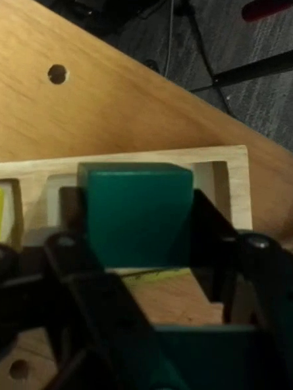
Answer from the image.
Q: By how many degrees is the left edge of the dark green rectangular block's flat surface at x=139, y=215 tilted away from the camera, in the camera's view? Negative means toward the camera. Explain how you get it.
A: Normal (right, down, forward): (0.25, 0.17, -0.95)
Result: -14
